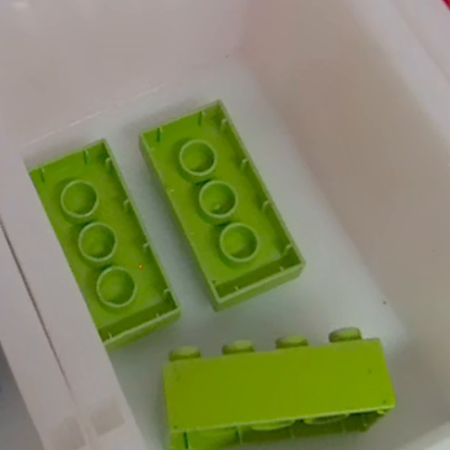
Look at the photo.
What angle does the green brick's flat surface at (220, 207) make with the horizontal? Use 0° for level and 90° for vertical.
2°
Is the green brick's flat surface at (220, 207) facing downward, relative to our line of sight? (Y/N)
N
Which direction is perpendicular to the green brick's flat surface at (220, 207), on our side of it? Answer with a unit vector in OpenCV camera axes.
(0.07, -0.39, -0.92)
